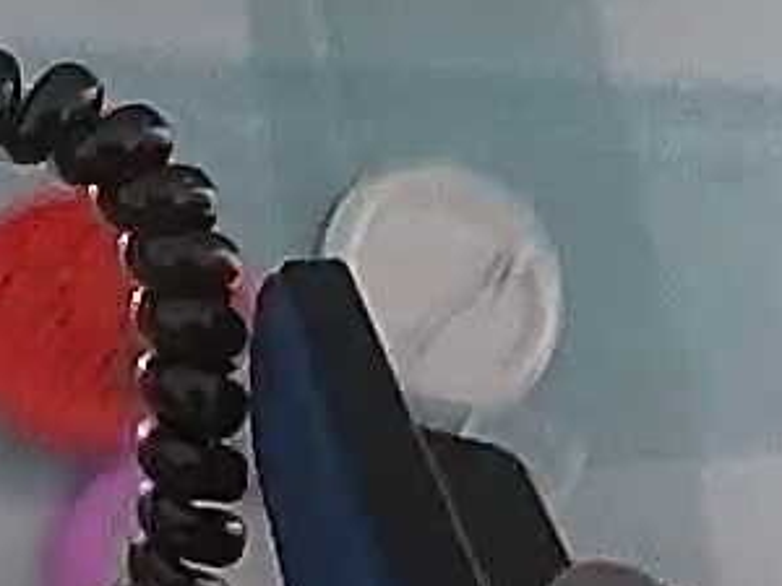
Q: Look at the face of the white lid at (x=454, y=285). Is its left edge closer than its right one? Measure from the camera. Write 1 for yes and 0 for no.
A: 1
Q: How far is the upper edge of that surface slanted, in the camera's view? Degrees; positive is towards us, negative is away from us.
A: -26
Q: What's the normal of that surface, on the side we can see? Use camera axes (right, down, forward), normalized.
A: (0.46, -0.37, -0.81)
